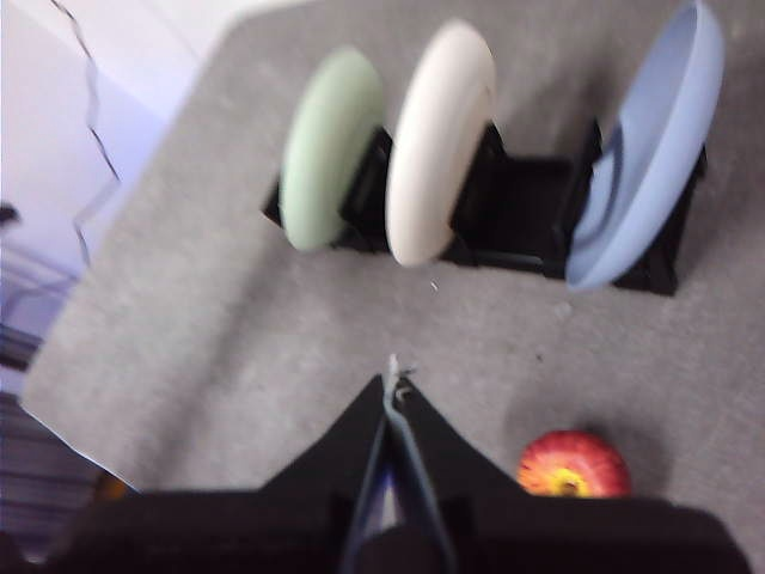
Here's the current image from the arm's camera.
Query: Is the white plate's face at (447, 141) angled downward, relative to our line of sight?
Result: Yes
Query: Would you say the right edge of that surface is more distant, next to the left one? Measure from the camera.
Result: Yes
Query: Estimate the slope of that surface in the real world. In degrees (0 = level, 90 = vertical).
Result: 75 deg
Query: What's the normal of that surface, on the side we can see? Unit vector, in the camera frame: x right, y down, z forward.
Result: (0.86, 0.31, -0.41)
